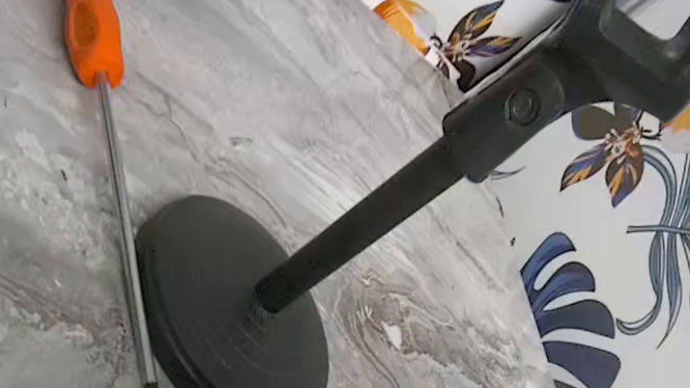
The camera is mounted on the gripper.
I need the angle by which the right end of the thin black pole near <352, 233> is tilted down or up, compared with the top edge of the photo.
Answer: 37 deg up
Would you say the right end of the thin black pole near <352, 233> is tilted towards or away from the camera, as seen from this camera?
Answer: towards
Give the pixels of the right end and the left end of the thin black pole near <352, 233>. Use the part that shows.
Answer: <453, 157> and <258, 303>
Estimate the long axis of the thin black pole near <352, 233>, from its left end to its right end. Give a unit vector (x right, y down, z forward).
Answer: [0.74, -0.50, -0.46]
